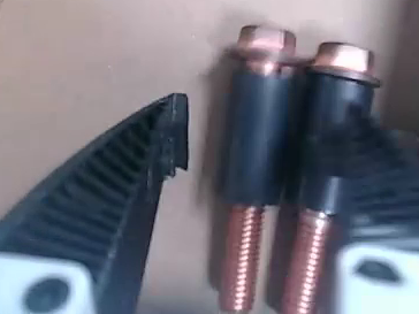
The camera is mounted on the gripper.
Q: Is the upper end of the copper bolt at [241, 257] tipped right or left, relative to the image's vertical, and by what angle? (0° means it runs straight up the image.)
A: 7° right
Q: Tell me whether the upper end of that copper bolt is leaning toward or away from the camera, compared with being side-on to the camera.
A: toward the camera
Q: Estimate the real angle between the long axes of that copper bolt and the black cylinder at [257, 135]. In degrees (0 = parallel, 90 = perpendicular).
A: 6°
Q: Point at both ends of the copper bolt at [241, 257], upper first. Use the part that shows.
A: [248, 204] and [234, 313]
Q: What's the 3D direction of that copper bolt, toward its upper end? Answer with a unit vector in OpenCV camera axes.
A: (0.13, -0.98, -0.17)
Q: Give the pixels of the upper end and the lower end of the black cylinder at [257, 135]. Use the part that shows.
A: [261, 68] and [253, 206]
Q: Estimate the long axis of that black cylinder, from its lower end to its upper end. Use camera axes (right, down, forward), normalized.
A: (0.07, -0.99, -0.09)
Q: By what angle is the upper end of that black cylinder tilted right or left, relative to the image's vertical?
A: 3° right
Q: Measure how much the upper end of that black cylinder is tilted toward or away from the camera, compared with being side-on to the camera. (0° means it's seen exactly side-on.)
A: 3° toward the camera
